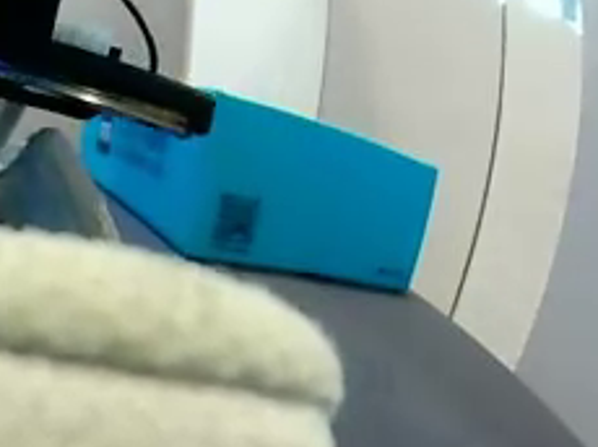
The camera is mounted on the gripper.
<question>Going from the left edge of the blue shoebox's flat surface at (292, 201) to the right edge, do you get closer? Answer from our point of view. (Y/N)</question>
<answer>N</answer>
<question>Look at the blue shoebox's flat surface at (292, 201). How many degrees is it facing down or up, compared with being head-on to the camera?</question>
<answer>20 deg down</answer>
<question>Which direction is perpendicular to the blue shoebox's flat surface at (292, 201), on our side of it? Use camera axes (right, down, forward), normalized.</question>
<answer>x=0.57, y=0.31, z=-0.76</answer>
